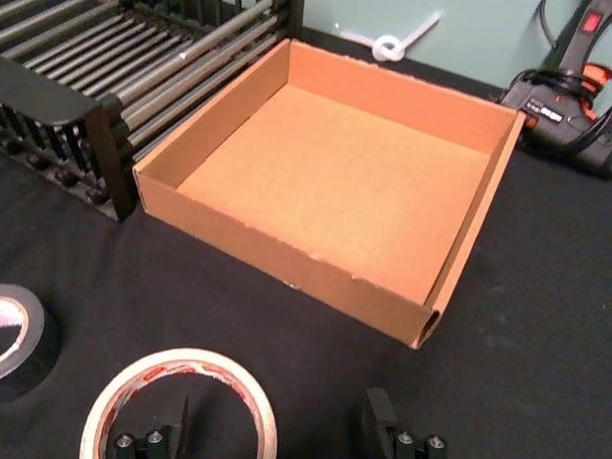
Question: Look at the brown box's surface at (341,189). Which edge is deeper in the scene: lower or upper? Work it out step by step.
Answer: Normal (right, down, forward): [0.09, -0.66, -0.74]
Result: The upper edge.

